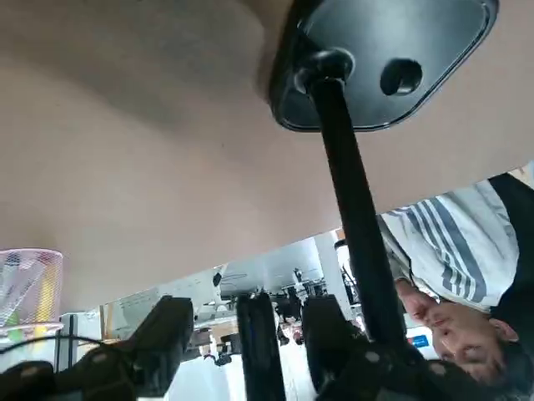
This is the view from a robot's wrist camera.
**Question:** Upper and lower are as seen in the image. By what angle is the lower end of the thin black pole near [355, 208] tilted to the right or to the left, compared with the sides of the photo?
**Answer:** right by 13°

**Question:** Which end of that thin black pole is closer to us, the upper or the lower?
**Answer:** lower

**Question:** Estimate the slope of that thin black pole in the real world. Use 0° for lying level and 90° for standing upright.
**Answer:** 86°

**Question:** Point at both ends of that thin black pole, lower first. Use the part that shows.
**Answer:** [388, 347] and [323, 77]

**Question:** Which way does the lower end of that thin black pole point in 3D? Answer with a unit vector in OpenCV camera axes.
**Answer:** (0.13, 0.92, -0.36)

